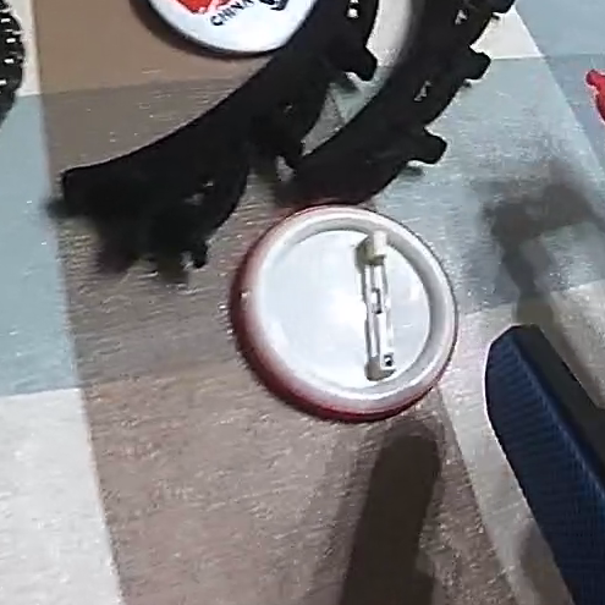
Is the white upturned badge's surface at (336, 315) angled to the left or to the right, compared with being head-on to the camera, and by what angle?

right by 19°

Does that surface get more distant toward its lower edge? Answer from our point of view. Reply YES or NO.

NO

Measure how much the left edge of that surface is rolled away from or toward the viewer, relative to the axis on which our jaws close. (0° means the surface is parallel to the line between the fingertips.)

toward by 10°

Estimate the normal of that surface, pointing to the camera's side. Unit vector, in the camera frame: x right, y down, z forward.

(0.27, -0.39, -0.88)

